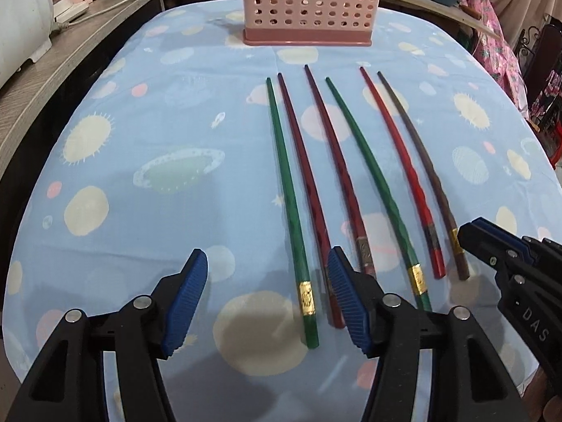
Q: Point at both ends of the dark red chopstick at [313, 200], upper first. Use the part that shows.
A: [280, 73] and [338, 329]
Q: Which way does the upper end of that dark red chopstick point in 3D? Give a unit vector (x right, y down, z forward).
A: x=-0.14, y=-0.89, z=0.44
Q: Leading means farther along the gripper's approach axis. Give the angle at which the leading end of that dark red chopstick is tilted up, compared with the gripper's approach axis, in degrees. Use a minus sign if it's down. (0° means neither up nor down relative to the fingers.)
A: 42
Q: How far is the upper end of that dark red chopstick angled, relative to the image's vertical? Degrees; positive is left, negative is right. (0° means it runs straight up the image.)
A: 13
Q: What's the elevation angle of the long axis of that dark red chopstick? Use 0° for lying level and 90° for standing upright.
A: 0 degrees
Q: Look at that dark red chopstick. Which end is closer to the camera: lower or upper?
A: the lower end
